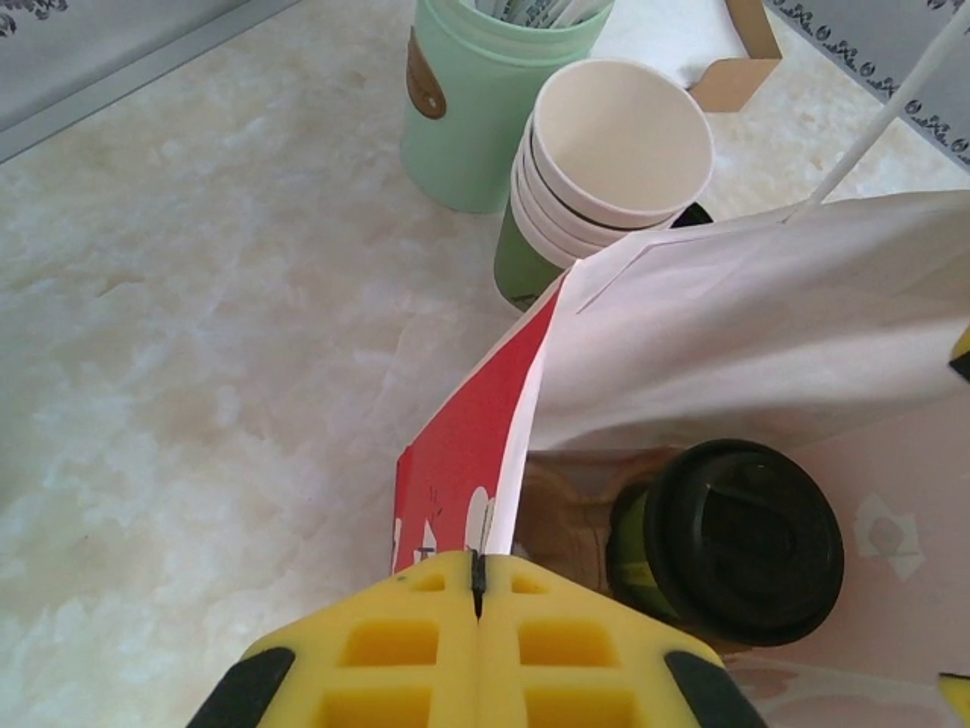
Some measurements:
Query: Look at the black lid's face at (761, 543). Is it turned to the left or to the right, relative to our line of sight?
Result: To the right.
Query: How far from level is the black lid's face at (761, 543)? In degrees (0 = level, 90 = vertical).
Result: 4 degrees.
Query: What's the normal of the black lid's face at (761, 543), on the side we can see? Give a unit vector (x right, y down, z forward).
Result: x=0.13, y=-0.35, z=-0.93
